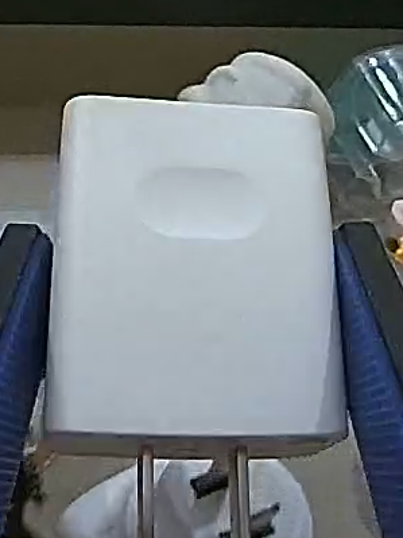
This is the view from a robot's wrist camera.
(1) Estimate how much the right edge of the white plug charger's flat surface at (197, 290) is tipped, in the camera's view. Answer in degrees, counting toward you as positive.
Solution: -7
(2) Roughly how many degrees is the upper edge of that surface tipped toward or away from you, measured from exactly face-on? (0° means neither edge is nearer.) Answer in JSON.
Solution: {"direction": "away", "degrees": 15}
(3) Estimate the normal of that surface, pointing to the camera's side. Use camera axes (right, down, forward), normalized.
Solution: [0.13, -0.29, -0.95]
